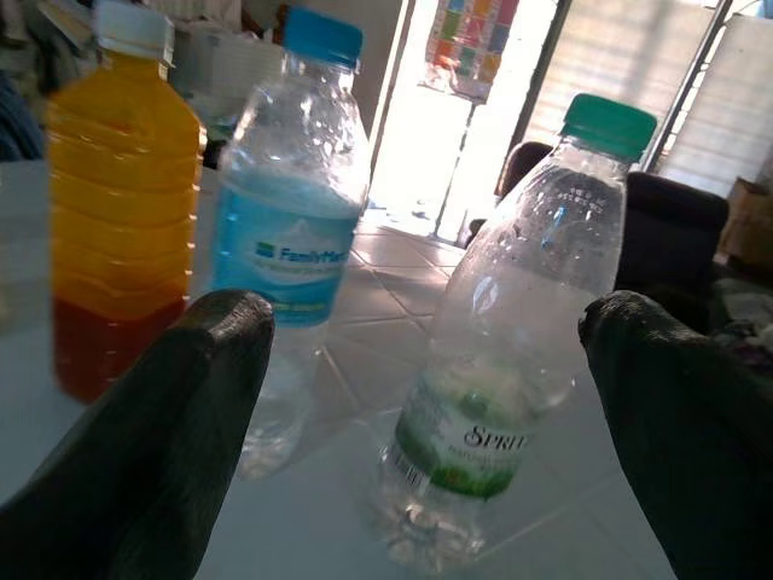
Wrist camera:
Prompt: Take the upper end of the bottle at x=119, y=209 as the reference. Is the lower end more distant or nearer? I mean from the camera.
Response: More distant

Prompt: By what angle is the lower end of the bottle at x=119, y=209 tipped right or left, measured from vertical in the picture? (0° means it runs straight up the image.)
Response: Left by 6°

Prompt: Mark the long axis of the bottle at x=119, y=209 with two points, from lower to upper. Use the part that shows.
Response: x=100, y=400 and x=139, y=6

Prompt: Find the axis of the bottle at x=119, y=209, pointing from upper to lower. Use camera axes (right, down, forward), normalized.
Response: [-0.29, 0.89, 0.36]

